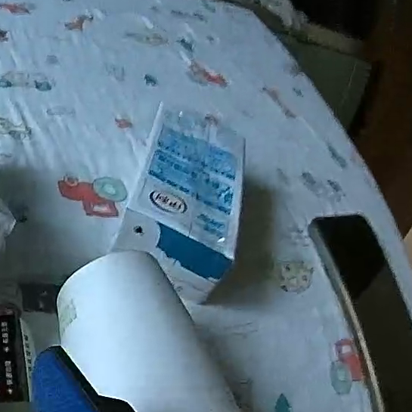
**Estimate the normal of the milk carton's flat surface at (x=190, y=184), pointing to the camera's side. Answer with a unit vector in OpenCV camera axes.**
x=0.40, y=-0.66, z=-0.64

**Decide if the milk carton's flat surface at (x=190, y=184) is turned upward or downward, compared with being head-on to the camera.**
Up.

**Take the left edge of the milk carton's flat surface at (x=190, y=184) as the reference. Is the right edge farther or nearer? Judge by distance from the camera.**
Farther.

